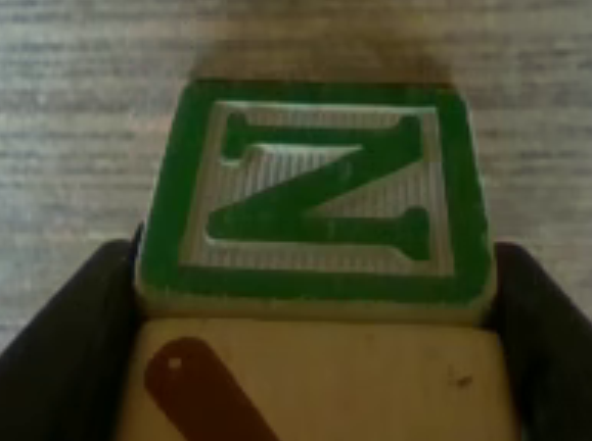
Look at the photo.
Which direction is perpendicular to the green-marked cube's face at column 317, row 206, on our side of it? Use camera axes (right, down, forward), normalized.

[0.04, -0.75, -0.66]

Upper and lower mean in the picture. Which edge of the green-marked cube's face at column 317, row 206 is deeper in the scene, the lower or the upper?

the upper edge

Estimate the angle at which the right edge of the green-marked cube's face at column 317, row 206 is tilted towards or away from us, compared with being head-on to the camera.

away from us by 4°

